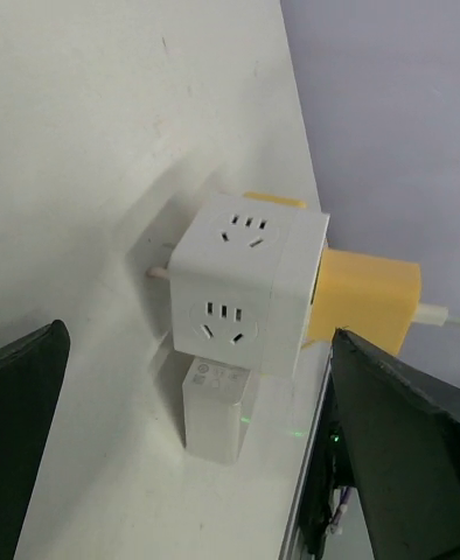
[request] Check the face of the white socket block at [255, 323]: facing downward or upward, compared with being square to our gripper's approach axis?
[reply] up
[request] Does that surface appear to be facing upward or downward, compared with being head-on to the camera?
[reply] down
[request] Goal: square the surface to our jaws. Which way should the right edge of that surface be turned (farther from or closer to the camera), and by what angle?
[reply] turn it 19 degrees farther from the camera
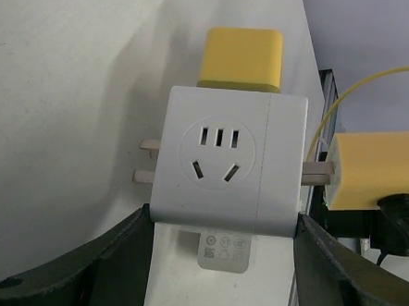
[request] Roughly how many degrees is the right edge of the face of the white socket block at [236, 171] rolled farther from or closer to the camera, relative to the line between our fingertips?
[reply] 0 degrees
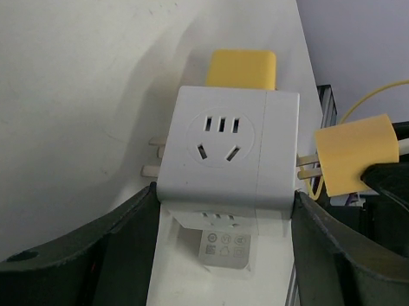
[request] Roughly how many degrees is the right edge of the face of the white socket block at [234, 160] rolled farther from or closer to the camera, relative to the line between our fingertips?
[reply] 3 degrees closer
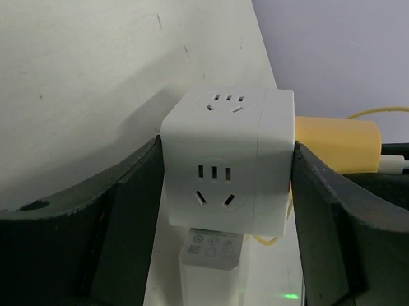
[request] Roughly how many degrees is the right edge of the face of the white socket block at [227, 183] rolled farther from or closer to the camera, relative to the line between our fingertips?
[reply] 5 degrees closer
